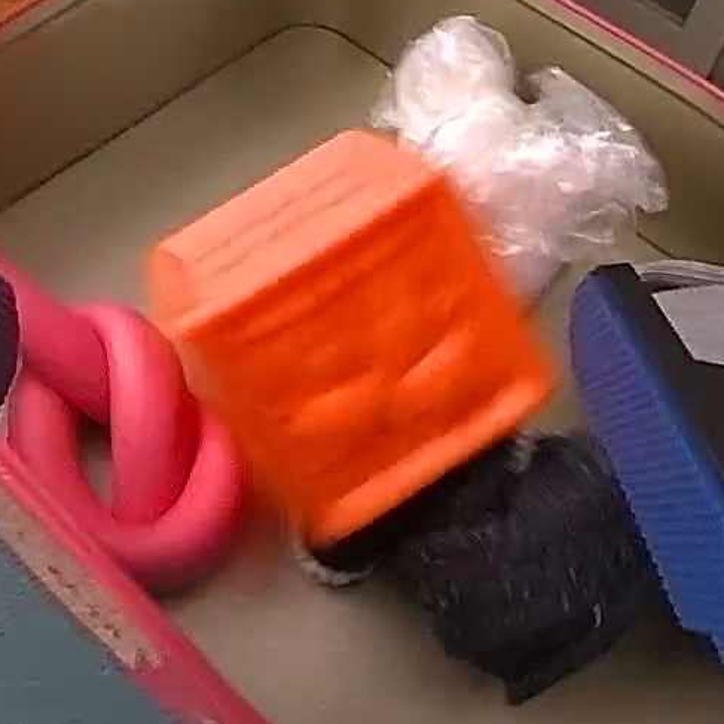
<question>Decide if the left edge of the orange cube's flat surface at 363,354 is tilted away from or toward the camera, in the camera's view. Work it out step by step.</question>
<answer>Normal (right, down, forward): x=0.29, y=0.34, z=-0.89
Result: Toward the camera</answer>
